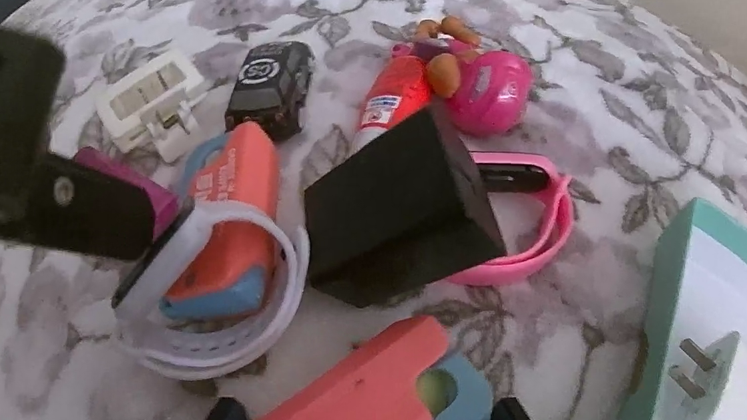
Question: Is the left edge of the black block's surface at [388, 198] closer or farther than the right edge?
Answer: farther

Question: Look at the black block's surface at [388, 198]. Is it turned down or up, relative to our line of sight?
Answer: up

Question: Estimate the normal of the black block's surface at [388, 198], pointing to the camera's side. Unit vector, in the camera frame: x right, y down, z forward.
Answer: (-0.60, -0.39, -0.70)

